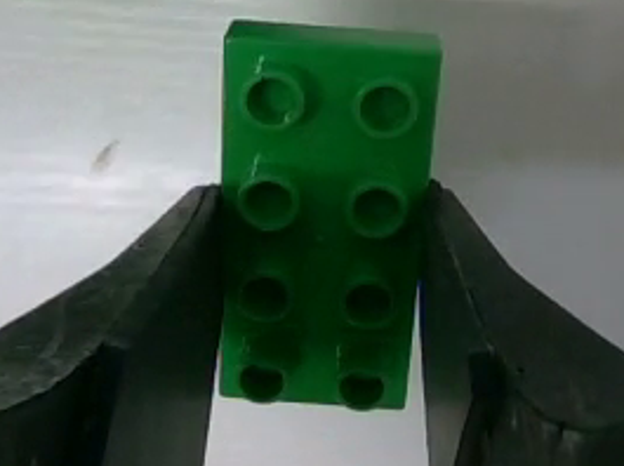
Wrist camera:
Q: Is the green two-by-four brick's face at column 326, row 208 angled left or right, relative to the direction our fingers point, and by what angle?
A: Left by 1 deg
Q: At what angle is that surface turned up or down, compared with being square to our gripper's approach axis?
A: Up by 31 deg
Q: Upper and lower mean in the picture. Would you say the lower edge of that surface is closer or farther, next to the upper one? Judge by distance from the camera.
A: Farther
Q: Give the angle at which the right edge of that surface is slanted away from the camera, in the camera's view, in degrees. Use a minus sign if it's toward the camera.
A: -3
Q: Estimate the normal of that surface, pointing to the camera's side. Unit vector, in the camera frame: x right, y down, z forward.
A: x=-0.06, y=0.46, z=-0.88
